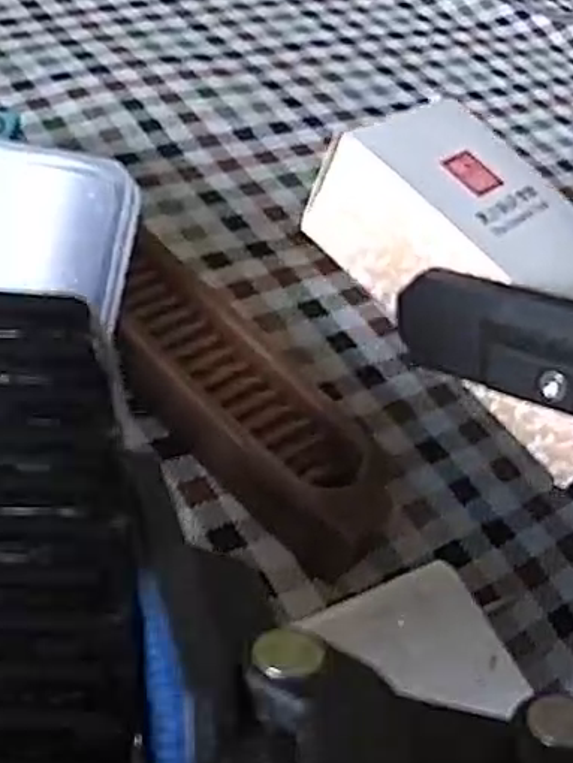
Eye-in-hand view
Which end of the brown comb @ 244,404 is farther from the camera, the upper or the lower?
Upper.
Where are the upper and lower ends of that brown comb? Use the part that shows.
108,260 and 377,549
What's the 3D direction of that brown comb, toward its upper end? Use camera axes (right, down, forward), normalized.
(-0.66, -0.66, 0.36)
